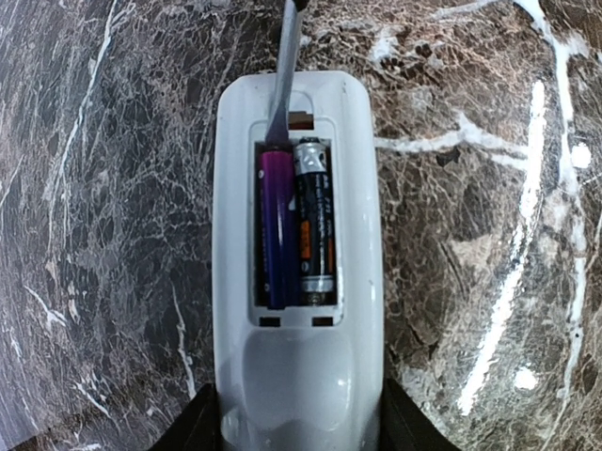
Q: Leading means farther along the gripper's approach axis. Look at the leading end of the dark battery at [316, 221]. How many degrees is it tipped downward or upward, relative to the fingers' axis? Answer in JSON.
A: {"direction": "up", "degrees": 59}
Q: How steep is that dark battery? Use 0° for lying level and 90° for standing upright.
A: 10 deg.
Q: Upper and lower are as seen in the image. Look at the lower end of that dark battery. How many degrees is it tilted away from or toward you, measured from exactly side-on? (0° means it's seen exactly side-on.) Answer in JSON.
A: {"direction": "toward", "degrees": 8}
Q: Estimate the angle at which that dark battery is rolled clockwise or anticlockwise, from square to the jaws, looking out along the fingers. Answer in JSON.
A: {"direction": "anticlockwise", "degrees": 1}
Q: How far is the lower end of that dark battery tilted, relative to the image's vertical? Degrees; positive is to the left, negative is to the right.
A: -3
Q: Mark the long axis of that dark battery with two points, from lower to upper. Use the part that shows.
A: [319, 304] and [311, 138]
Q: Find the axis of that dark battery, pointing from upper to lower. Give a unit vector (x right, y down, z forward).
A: x=0.04, y=0.99, z=-0.12
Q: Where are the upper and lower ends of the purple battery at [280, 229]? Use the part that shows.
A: [276, 150] and [284, 308]
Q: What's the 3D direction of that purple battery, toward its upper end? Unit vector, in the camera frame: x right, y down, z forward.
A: x=-0.06, y=-0.99, z=0.13
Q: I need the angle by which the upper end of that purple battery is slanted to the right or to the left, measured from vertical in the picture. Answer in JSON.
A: {"direction": "left", "degrees": 3}
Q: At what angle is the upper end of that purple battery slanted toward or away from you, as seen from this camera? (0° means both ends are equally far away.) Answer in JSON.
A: {"direction": "away", "degrees": 7}
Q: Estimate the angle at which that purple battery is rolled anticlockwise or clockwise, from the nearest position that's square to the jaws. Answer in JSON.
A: {"direction": "anticlockwise", "degrees": 3}
